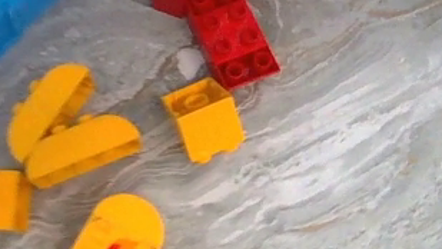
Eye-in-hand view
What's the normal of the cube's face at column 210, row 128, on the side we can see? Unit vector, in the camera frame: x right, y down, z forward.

x=0.33, y=0.36, z=-0.87

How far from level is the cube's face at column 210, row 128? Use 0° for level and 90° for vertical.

39 degrees.

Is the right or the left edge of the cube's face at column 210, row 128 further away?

The right edge.

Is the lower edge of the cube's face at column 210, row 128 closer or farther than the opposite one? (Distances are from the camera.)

Farther.

